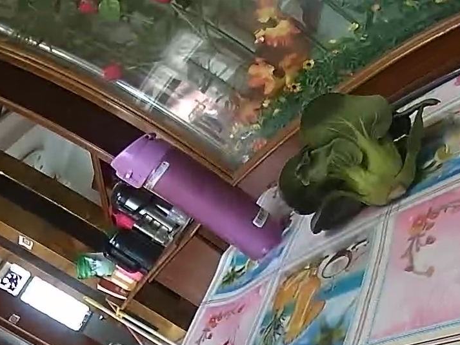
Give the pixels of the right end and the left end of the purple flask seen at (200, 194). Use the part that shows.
(274, 248) and (124, 145)

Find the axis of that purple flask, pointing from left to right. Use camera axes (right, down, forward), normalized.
[0.78, 0.62, 0.09]

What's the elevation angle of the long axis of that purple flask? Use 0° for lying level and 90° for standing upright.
90 degrees.

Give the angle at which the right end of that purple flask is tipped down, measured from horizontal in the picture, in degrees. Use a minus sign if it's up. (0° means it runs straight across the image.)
34

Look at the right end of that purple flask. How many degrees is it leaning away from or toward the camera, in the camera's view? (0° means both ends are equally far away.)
Away by 4 degrees.

